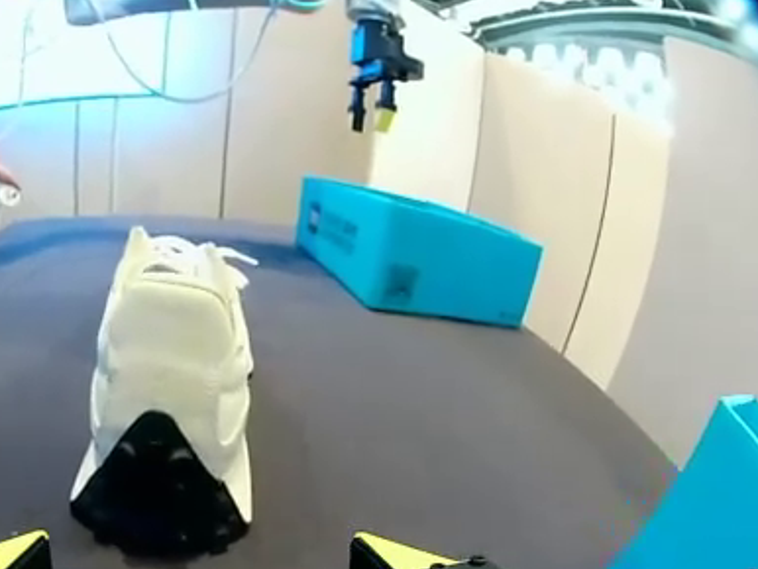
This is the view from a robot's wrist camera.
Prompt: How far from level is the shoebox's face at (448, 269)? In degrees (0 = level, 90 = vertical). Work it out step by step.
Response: Normal (right, down, forward): (0.44, 0.33, -0.83)
Up: (0.24, -0.94, -0.25)
Result: 90°

